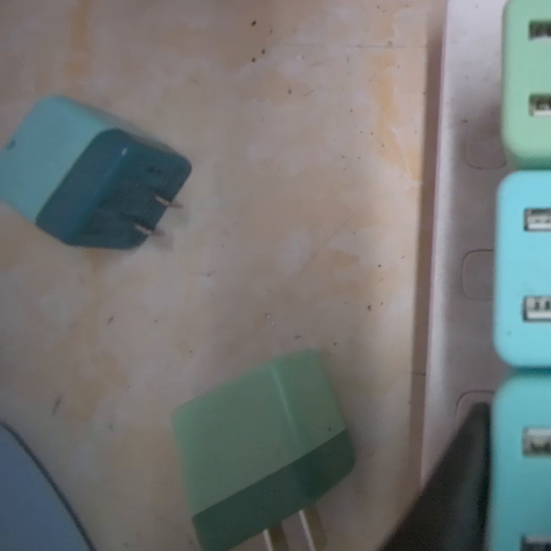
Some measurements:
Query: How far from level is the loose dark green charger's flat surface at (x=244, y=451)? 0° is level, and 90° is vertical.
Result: 2°
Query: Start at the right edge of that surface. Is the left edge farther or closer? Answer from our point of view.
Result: farther
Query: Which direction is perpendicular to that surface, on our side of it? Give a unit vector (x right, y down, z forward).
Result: [-0.60, -0.07, -0.80]
